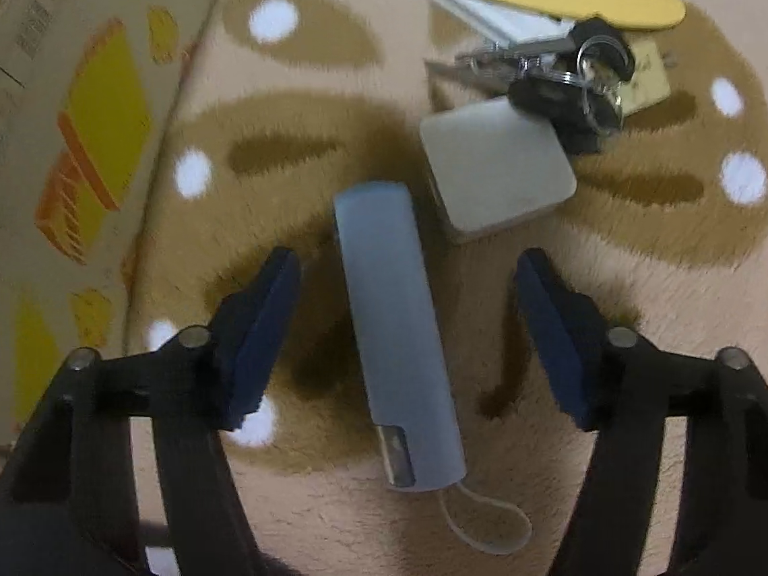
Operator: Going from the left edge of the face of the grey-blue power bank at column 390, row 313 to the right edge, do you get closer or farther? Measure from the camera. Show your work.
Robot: Normal (right, down, forward): (-0.16, -0.07, -0.99)
Result: closer
